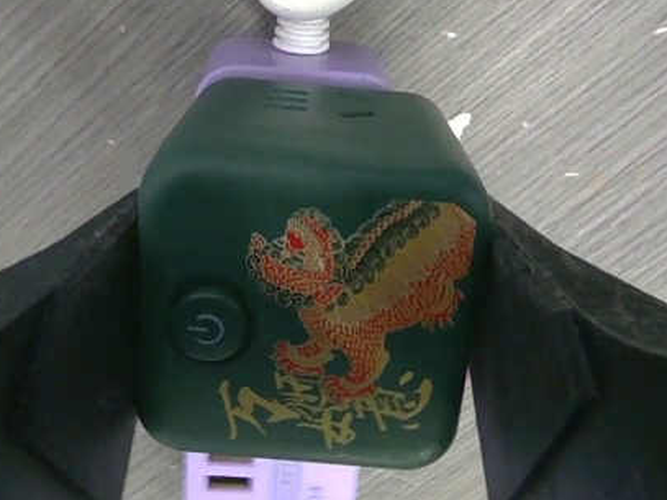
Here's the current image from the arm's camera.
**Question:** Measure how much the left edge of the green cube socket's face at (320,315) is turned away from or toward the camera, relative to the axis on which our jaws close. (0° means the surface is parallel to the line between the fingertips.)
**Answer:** away by 2 degrees

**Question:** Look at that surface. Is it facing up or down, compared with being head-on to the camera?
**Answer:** down

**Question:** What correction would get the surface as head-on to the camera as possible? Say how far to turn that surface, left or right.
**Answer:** turn it right by 2 degrees

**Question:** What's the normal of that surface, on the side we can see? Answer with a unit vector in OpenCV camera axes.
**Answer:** (-0.01, 0.38, -0.93)

